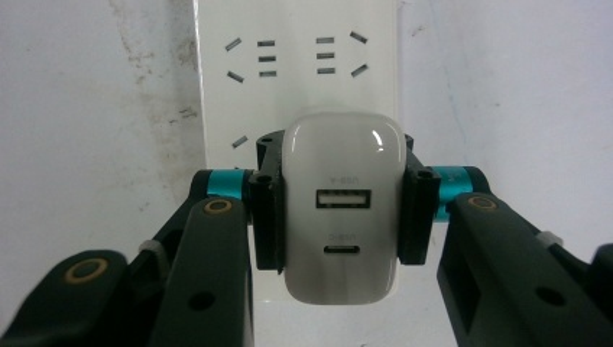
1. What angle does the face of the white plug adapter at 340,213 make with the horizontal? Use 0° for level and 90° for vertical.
5 degrees
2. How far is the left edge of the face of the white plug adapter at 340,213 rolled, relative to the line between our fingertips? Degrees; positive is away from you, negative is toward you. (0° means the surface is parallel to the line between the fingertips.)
2
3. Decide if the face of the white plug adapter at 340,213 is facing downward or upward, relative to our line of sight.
Down
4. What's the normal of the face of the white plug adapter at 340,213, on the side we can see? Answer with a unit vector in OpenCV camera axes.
x=-0.02, y=0.23, z=-0.97
